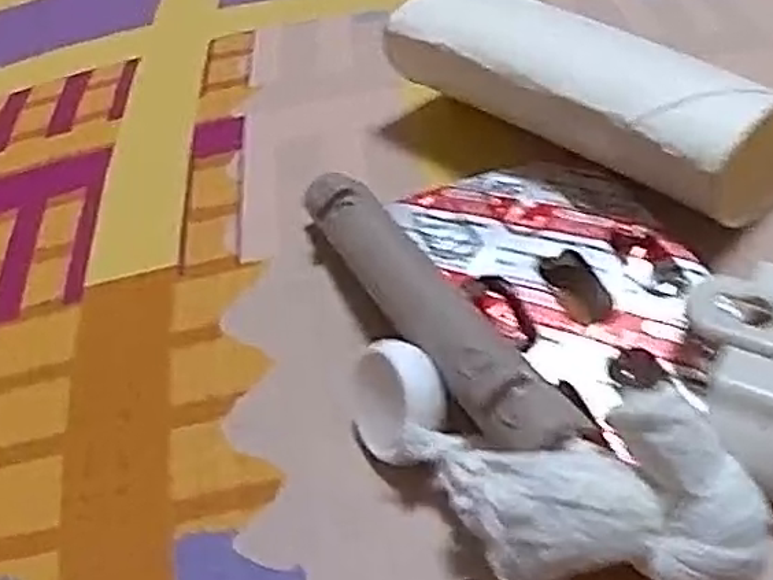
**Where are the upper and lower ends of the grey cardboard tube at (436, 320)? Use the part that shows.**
(318, 177) and (559, 458)

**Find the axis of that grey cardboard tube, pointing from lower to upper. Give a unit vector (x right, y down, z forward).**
(-0.41, -0.50, 0.76)

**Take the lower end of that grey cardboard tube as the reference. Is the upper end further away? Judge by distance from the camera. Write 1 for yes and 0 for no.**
1

